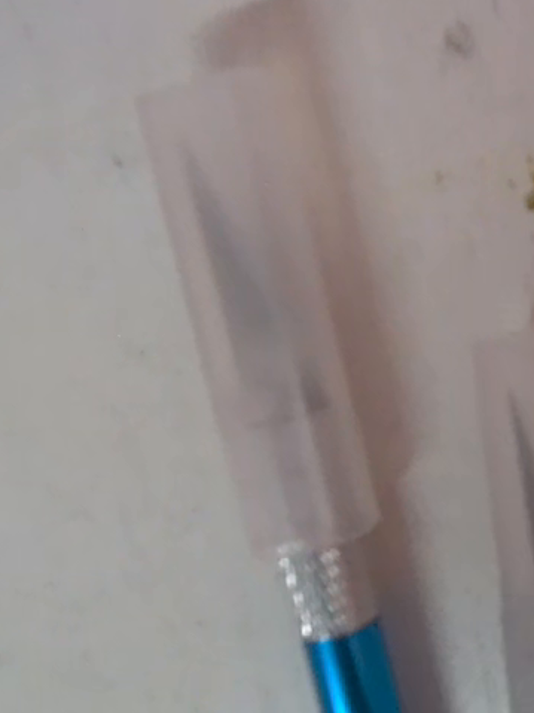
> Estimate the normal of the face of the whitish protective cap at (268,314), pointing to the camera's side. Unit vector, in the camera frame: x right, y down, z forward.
x=-0.47, y=0.16, z=-0.87
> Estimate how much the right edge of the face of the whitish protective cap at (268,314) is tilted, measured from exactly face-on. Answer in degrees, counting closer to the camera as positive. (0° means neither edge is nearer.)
28
